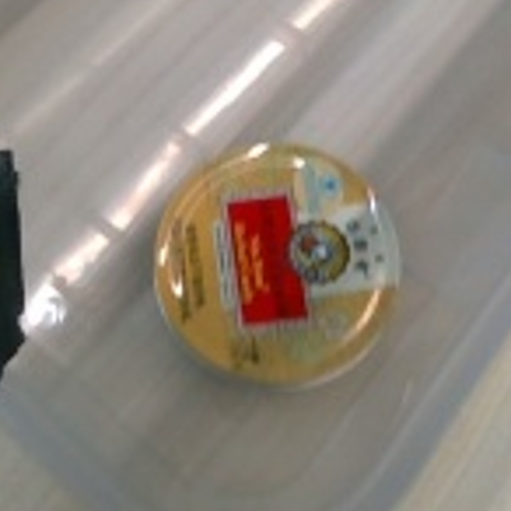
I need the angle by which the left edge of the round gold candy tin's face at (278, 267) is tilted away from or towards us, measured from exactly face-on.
Towards us by 2 degrees
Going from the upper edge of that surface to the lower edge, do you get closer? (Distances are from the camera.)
Yes
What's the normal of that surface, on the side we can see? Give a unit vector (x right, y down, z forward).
x=0.01, y=-0.20, z=-0.98
